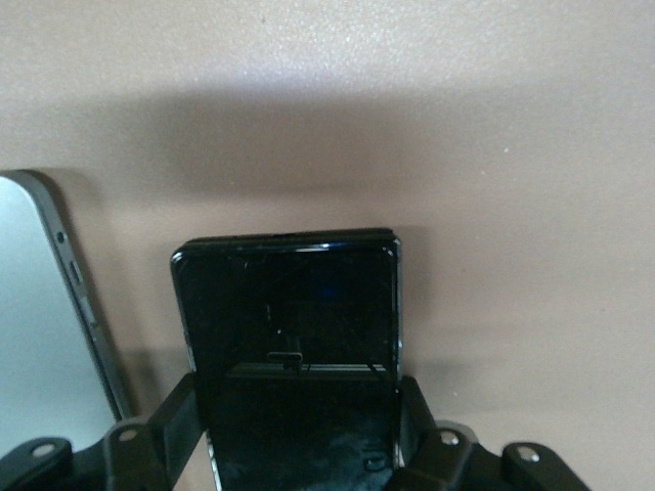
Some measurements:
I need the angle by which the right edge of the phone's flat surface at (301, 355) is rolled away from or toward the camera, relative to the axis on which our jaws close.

Toward the camera by 2°

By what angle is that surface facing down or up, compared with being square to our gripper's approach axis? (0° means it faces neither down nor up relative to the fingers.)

Down by 9°

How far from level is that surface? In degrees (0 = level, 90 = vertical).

5°

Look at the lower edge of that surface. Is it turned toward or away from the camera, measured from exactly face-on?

Away from the camera

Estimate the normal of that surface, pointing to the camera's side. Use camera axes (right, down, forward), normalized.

[-0.04, 0.27, -0.96]

